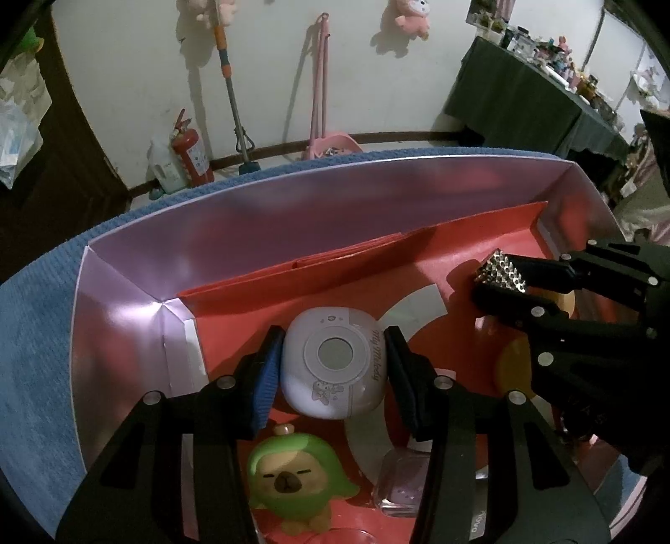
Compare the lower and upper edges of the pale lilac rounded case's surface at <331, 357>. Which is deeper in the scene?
upper

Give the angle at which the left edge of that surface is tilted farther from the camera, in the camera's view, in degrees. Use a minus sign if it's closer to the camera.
0

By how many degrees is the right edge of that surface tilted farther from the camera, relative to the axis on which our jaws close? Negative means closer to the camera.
0

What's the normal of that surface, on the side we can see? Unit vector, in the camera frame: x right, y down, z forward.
[0.02, -0.56, -0.83]

